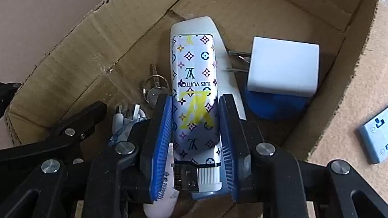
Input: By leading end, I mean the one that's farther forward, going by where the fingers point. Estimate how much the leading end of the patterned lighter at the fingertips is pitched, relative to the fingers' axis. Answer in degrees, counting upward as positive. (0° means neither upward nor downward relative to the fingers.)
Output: 57
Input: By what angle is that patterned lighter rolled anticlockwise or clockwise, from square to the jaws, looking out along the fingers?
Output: anticlockwise by 2°
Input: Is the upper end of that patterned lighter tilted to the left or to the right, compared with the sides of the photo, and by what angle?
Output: to the left by 2°
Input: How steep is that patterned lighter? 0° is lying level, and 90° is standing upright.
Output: 14°
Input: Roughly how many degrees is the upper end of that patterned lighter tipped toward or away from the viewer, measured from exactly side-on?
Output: 0°
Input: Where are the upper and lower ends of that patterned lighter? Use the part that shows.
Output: (192, 33) and (198, 192)
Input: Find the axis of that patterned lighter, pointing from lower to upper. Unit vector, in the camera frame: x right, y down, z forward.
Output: (-0.03, -1.00, 0.02)
